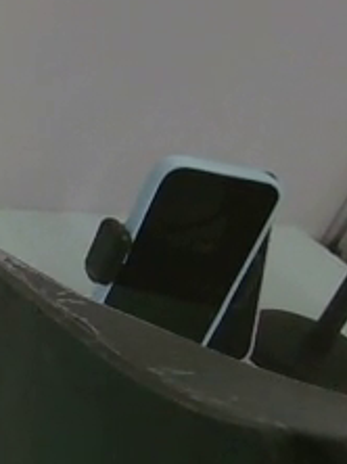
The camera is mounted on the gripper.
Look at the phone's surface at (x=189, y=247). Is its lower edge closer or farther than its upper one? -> Farther
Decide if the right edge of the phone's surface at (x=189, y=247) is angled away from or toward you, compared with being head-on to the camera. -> Away
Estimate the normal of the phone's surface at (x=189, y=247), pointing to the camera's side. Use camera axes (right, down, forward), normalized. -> x=0.43, y=0.53, z=-0.73
